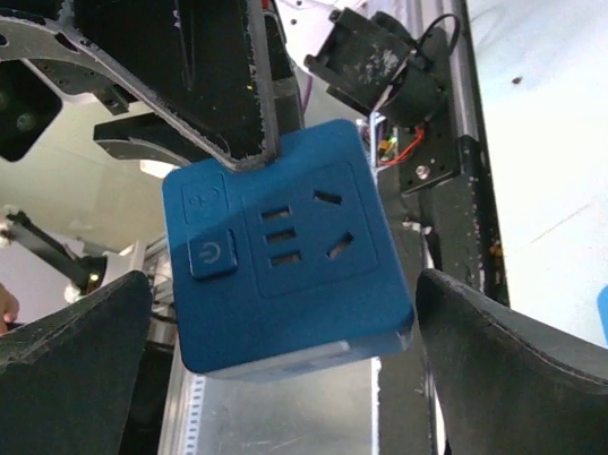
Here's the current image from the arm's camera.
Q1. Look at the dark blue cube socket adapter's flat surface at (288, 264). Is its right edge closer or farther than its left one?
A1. Closer

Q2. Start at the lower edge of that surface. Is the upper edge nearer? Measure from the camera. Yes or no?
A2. No

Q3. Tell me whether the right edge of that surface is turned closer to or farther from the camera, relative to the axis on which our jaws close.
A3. Closer

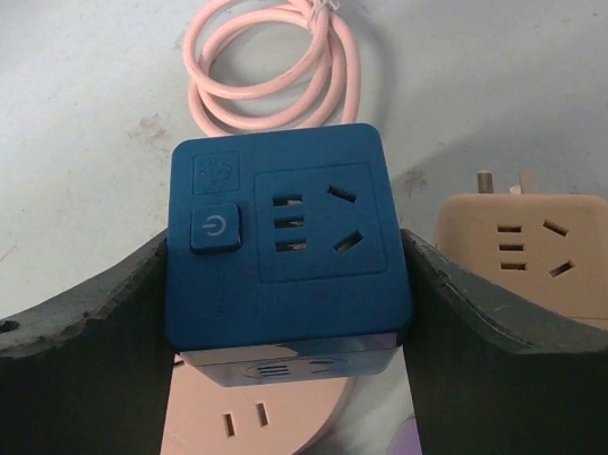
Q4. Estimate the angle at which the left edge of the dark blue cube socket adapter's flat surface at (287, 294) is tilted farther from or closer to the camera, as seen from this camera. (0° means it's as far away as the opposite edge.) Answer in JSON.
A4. {"direction": "farther", "degrees": 5}

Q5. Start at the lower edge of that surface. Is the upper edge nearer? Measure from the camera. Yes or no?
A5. No

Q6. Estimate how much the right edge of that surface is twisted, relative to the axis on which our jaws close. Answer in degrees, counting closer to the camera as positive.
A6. 4

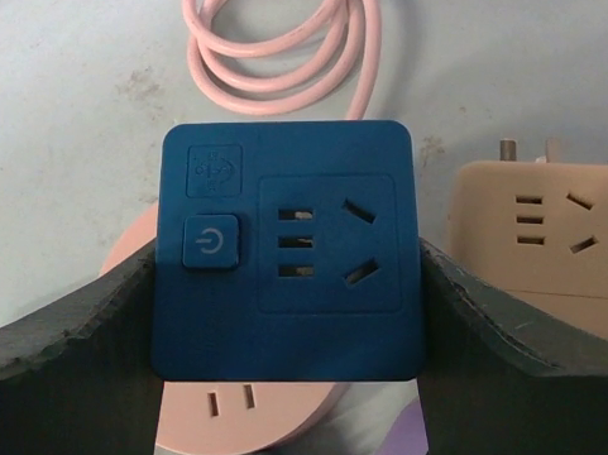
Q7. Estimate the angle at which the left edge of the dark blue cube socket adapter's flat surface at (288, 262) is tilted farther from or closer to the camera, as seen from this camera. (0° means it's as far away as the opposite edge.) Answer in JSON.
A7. {"direction": "farther", "degrees": 3}

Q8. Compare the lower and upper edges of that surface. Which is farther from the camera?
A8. The upper edge

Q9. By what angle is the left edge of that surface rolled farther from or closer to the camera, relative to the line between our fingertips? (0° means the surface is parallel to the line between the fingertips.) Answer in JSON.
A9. {"direction": "farther", "degrees": 2}

